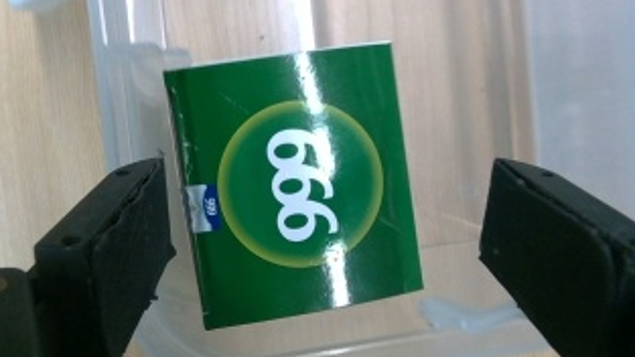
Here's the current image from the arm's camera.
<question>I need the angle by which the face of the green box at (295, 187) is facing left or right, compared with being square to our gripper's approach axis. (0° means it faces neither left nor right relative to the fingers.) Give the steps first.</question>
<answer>Normal (right, down, forward): (0.18, 0.07, -0.98)
Fingers: (-0.07, -0.36, 0.93)
Result: 6° right.</answer>
